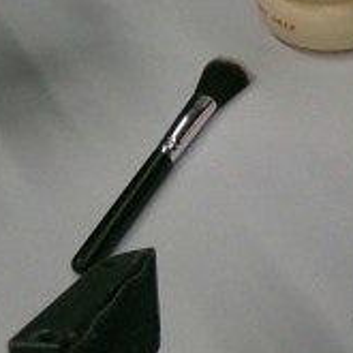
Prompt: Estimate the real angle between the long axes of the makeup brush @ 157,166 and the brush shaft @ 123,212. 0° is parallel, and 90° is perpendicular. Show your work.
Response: Ends: upper 234,61; lower 79,273
Axis, lower to upper (right, down, forward): [0.52, -0.75, 0.42]
Other ends: upper 165,156; lower 79,271
Other axis, lower to upper: [0.54, -0.76, 0.37]
Result: 3°

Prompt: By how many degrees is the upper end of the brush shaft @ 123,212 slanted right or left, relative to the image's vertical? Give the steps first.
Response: Ends: upper 165,156; lower 79,271
Result: 37° right

